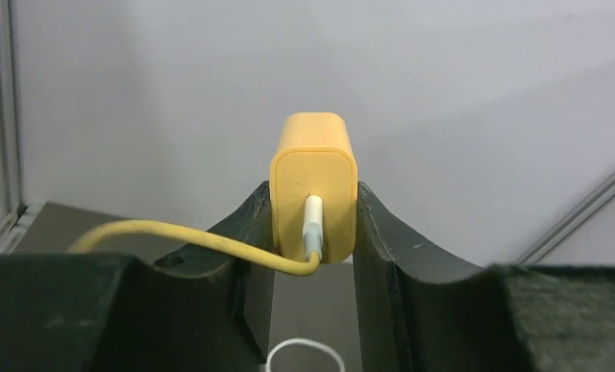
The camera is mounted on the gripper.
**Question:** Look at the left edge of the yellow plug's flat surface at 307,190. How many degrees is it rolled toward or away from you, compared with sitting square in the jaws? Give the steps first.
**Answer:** Normal (right, down, forward): [-0.03, 0.29, -0.96]
Line between the fingertips: [1.00, 0.00, -0.03]
Result: 0 degrees

